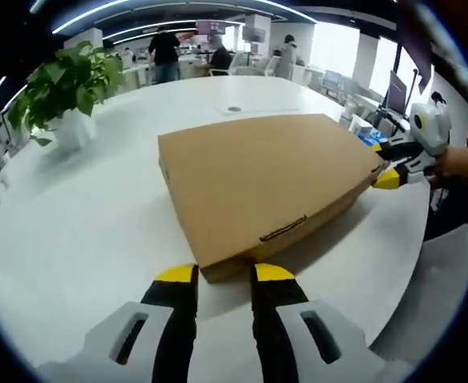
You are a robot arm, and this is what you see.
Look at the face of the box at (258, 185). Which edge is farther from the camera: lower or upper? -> the upper edge
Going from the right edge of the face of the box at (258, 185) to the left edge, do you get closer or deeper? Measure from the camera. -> closer
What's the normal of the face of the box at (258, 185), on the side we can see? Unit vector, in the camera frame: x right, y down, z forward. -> x=0.08, y=-0.63, z=-0.77
